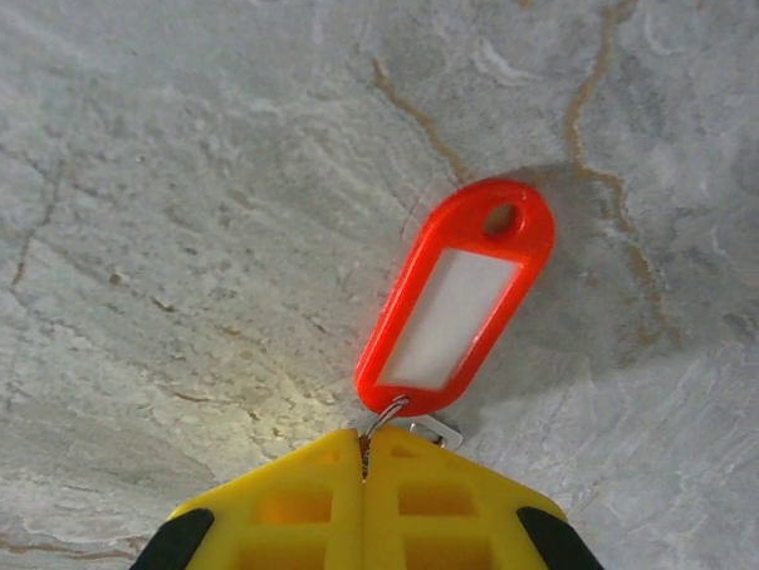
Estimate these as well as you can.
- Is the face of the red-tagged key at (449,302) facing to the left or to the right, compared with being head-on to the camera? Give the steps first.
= Normal (right, down, forward): x=0.22, y=0.62, z=-0.75
Result: To the right.
